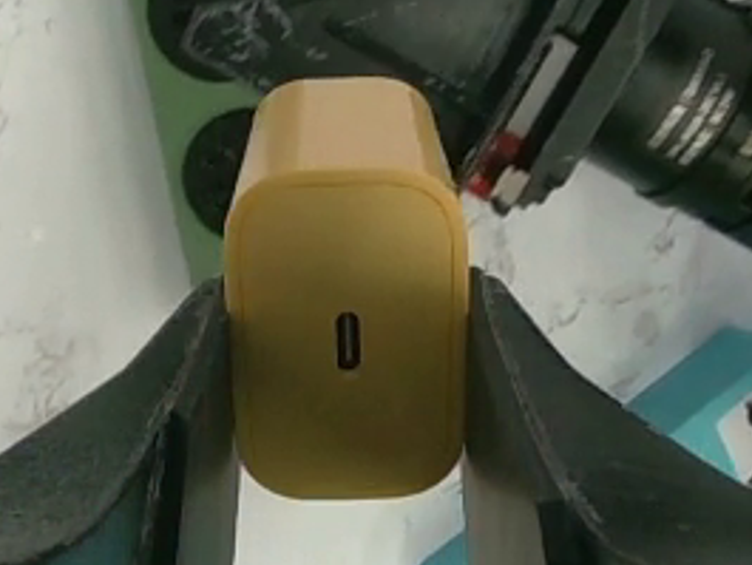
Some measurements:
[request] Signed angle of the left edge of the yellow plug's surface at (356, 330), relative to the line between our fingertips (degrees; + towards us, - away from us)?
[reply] 0
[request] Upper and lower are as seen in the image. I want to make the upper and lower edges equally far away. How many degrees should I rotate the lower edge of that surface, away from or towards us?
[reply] Turn it 26° towards us
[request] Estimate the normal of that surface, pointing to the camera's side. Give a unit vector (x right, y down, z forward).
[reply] [0.02, 0.40, -0.92]
